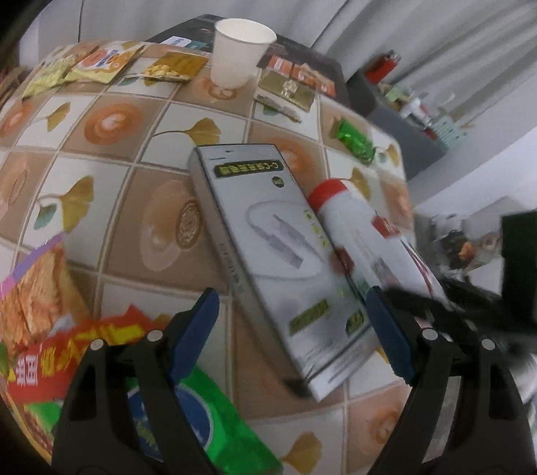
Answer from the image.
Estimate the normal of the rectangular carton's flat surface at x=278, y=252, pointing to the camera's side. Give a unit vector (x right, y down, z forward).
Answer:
x=0.42, y=-0.40, z=-0.82
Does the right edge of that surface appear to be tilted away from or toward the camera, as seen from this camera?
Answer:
Away.
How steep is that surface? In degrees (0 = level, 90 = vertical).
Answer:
5°.
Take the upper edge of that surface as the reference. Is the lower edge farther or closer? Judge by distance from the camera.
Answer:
Closer.
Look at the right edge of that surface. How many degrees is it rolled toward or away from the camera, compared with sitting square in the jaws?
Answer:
30° away.
